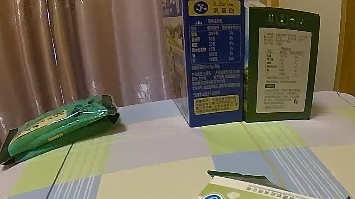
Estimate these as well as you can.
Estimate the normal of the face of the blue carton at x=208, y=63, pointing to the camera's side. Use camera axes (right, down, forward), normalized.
x=0.17, y=0.26, z=-0.95
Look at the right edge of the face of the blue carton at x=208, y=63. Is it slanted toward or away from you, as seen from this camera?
Away
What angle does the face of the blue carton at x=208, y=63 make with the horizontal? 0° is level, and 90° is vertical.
89 deg
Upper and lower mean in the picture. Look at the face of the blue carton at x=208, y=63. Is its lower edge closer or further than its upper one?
Further
